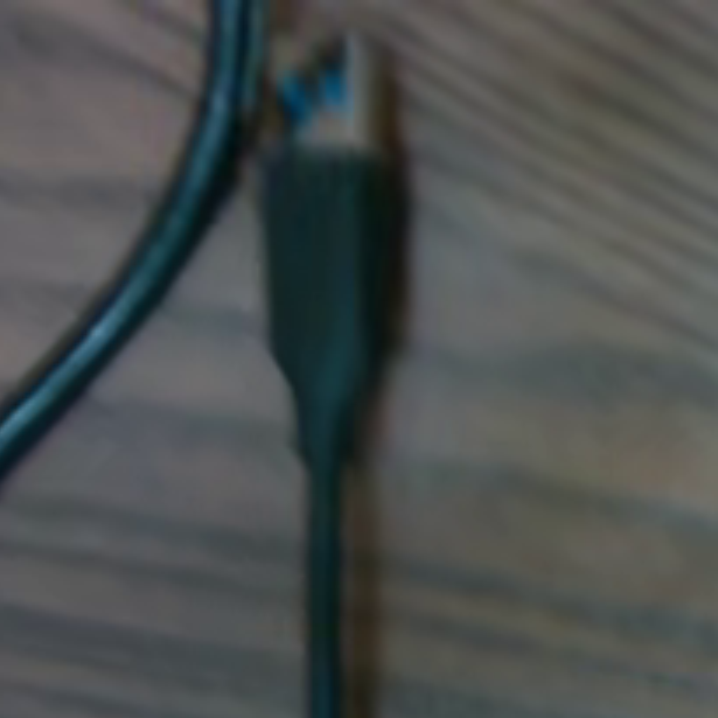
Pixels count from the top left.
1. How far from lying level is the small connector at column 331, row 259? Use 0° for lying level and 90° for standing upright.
0 degrees
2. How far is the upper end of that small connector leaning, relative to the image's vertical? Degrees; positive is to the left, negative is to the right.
-1
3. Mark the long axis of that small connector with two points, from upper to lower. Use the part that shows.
column 333, row 32 and column 329, row 468
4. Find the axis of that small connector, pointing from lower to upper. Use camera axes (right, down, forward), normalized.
(0.07, -1.00, -0.05)
